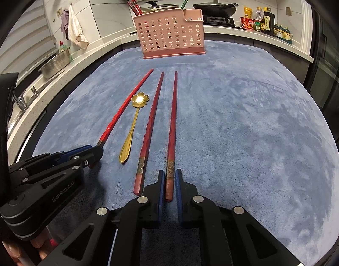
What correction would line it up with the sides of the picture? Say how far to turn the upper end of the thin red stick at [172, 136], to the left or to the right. Turn it 4° to the left
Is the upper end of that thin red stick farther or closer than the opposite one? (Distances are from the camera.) Farther
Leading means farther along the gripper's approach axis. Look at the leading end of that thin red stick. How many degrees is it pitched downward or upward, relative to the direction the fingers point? 40° upward
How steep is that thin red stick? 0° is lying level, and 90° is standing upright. 1°
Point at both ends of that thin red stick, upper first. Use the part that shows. [176, 71] and [168, 201]
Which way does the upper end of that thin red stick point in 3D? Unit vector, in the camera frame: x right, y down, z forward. [0.06, -0.78, 0.63]
